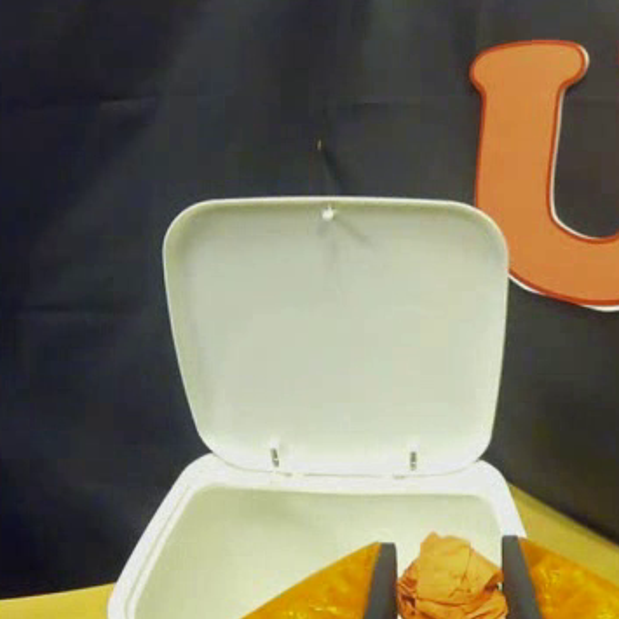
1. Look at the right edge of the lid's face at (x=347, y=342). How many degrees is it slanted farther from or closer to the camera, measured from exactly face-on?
closer by 5°
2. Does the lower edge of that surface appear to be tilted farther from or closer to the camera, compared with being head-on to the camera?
farther
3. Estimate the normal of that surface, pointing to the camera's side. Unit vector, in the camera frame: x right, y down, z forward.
[-0.15, 0.39, -0.91]
